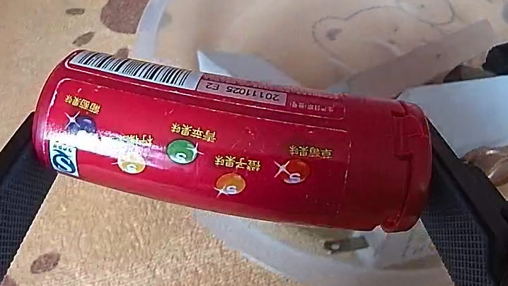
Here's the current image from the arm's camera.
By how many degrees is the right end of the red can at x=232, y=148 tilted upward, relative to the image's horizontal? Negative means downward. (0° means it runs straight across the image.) -10
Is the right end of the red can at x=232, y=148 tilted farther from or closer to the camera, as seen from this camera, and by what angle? 4 deg closer.
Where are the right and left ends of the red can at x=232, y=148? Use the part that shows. x=430, y=173 and x=37, y=102
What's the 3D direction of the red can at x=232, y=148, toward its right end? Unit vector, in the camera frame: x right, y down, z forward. x=0.98, y=0.17, z=-0.01
